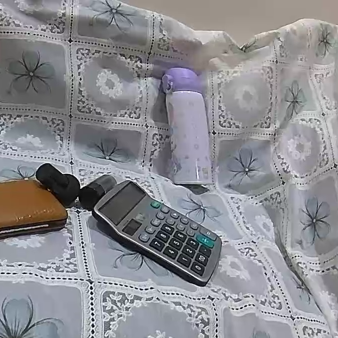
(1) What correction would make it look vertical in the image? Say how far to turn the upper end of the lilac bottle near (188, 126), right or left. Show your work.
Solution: Ends: upper (181, 67); lower (192, 186)
Result: Turn it right by 5 degrees
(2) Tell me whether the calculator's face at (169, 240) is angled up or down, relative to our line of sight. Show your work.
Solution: Normal (right, down, forward): [0.37, -0.86, -0.36]
Result: Up
